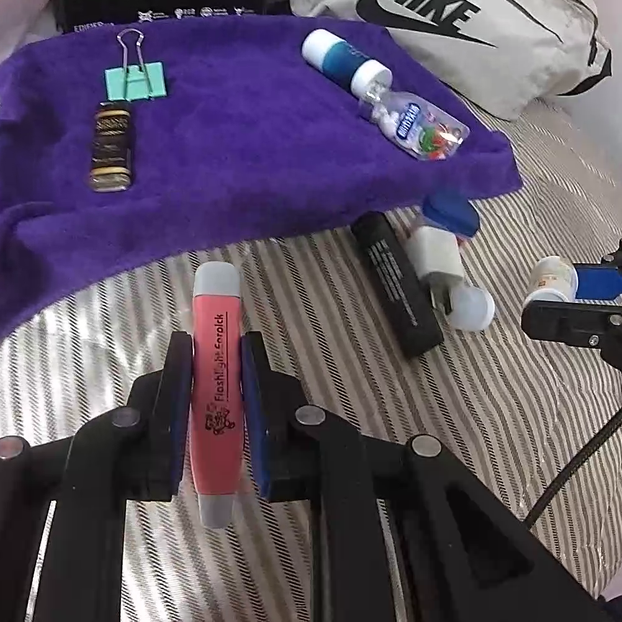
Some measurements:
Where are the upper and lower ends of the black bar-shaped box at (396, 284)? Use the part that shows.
(365, 215) and (424, 354)
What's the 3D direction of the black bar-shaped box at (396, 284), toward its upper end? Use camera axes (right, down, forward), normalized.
[-0.29, -0.89, 0.34]
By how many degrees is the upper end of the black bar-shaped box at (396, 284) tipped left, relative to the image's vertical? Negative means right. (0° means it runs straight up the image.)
23
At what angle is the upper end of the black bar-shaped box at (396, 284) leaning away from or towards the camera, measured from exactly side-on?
19 degrees away from the camera
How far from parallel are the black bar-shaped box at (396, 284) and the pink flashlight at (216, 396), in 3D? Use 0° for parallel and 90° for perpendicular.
12 degrees
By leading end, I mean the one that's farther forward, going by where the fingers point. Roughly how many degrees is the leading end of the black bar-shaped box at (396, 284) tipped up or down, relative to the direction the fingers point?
41 degrees up
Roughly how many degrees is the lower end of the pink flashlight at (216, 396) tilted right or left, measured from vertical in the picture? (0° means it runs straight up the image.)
0 degrees
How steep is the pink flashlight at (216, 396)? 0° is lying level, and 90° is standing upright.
7 degrees
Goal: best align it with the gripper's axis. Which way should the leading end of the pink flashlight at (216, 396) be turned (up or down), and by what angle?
Turn it 47 degrees down
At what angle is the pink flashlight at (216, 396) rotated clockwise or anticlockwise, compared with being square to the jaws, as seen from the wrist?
0 degrees
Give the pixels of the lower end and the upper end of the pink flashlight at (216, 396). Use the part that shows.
(216, 528) and (215, 261)
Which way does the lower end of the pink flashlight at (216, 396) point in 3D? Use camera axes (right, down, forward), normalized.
[0.10, 0.95, -0.30]
